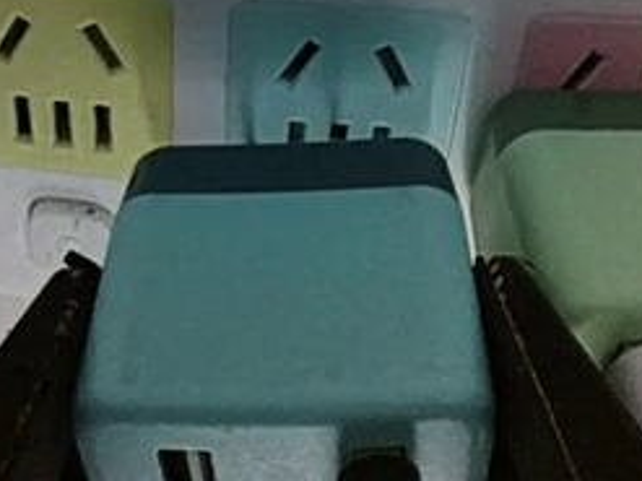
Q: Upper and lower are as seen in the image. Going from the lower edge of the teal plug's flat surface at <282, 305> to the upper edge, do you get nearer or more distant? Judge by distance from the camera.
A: More distant
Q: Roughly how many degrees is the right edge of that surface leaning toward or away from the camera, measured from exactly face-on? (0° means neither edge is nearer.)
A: 2° toward
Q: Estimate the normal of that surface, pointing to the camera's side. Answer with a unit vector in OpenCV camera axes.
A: [-0.01, -0.71, -0.71]
